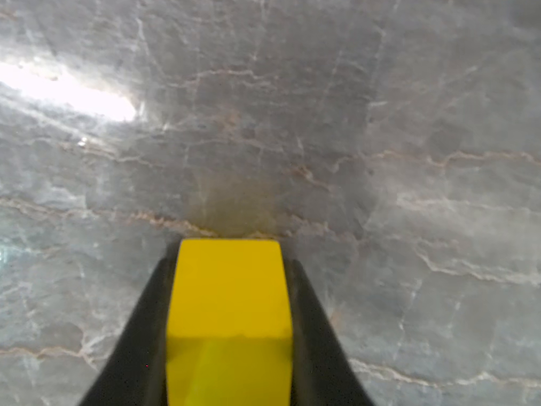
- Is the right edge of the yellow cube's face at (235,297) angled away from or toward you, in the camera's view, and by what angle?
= 5 deg away
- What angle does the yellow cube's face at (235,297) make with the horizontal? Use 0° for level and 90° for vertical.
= 84 deg
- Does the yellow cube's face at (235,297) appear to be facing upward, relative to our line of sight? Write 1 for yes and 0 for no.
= 1
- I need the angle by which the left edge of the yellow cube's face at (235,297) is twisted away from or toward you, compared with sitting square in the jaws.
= 3 deg toward
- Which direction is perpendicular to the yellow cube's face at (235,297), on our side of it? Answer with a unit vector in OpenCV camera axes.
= x=0.12, y=-0.74, z=-0.66
